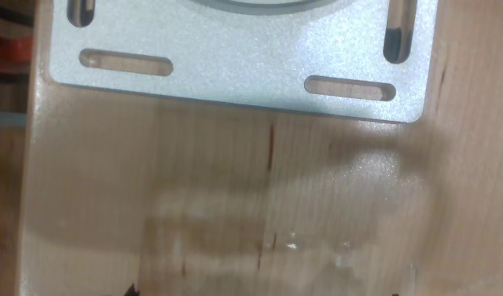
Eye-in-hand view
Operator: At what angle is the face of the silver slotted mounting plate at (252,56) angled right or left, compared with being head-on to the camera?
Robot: 1° left
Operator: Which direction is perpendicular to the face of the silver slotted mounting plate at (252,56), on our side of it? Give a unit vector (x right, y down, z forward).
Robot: x=-0.01, y=0.04, z=-1.00
